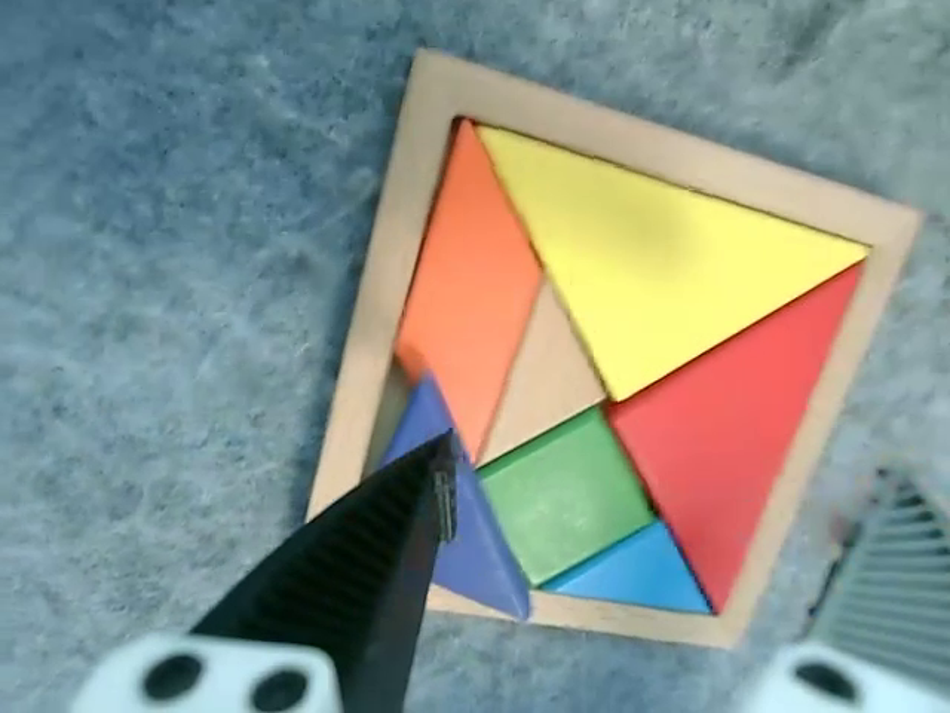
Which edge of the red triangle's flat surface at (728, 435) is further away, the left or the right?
right
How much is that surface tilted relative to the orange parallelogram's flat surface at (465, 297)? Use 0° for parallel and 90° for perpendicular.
1°
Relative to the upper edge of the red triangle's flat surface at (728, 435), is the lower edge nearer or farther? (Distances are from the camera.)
farther
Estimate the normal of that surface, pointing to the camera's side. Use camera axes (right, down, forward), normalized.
[0.17, 0.25, -0.95]
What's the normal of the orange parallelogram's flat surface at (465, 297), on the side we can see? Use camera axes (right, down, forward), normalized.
[0.15, 0.26, -0.95]
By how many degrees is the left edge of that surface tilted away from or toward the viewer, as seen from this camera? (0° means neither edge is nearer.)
8° toward
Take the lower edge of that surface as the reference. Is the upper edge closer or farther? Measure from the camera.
closer
